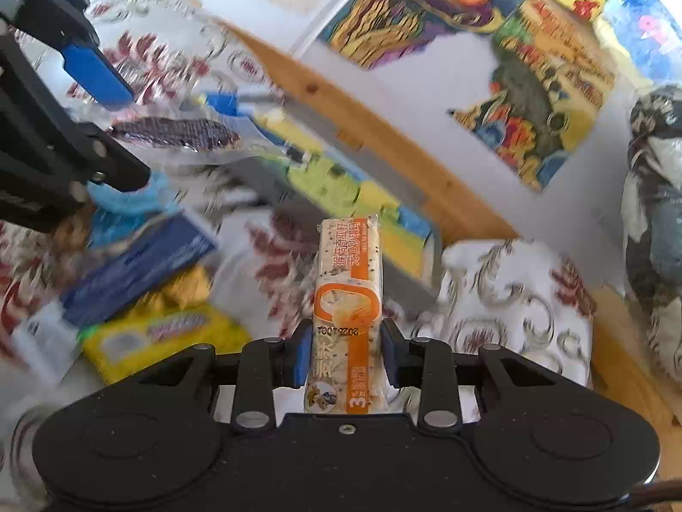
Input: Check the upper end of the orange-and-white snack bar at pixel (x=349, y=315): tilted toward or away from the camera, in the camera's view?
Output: Away from the camera.
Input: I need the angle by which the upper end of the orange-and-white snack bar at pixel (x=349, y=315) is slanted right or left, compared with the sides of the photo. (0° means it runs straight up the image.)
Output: Right by 2°.
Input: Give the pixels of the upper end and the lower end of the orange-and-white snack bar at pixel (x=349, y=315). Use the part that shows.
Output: (x=352, y=215) and (x=345, y=414)
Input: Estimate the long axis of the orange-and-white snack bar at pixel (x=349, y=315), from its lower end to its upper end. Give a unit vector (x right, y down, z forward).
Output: [0.05, -0.78, 0.63]
